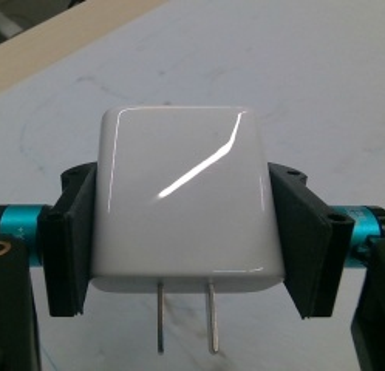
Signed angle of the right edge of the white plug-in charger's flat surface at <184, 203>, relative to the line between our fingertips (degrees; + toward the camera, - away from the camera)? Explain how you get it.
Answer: Normal (right, down, forward): [0.10, -0.37, -0.92]
Line between the fingertips: [0.99, 0.00, 0.12]
Result: 1
